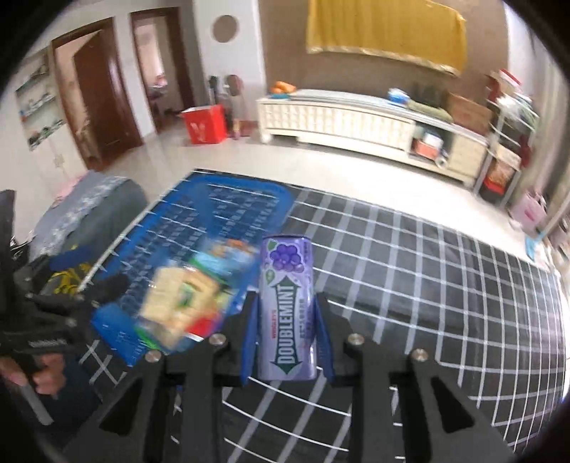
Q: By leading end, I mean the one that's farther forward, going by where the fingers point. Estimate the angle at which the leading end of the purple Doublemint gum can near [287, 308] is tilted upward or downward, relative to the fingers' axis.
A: 56° up
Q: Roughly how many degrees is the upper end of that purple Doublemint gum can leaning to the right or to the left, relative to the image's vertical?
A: 0°
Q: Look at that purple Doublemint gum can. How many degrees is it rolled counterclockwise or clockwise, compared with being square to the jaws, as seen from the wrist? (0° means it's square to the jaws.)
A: 0°
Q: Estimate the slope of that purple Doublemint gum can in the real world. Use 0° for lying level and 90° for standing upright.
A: 22°
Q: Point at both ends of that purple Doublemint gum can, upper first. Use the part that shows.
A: [287, 235] and [287, 381]
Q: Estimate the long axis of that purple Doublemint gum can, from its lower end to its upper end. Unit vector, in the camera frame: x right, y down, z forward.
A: x=0.00, y=-0.93, z=0.38
